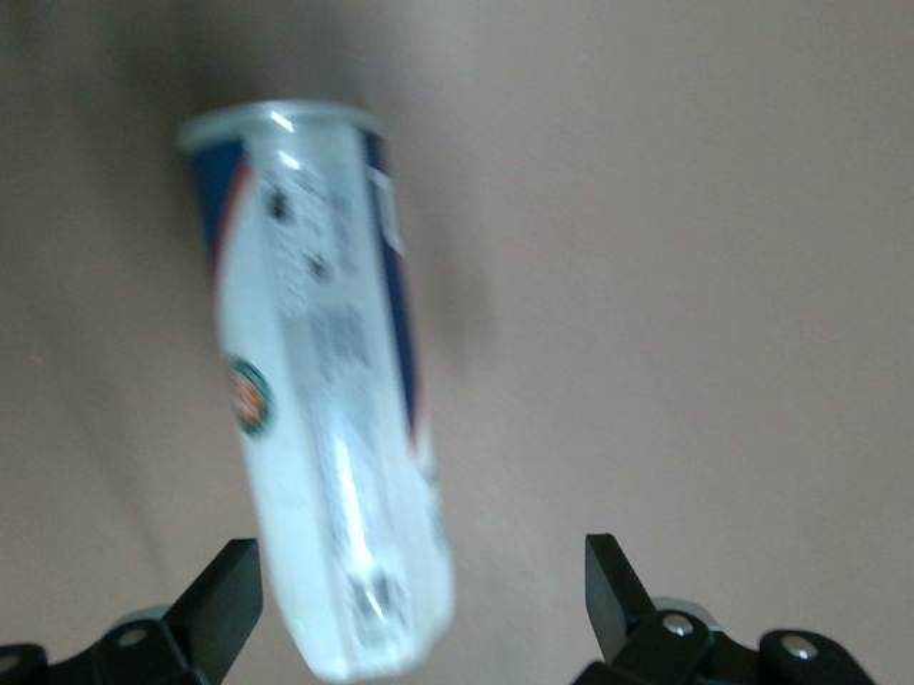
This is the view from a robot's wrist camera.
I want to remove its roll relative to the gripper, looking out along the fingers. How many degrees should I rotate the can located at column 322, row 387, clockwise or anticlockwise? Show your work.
Ends: lower column 370, row 682; upper column 278, row 101
Axis, upper to lower (right, down, forward): (0.12, 0.98, 0.14)
Fingers: (0.00, -0.11, 0.99)
Result: turn it clockwise by 6°
